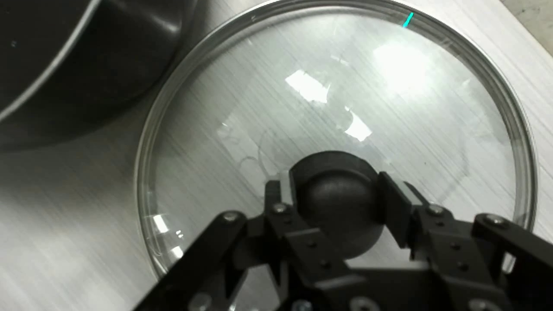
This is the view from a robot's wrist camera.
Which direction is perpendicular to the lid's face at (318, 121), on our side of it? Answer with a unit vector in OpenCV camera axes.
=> x=-0.10, y=0.10, z=-0.99
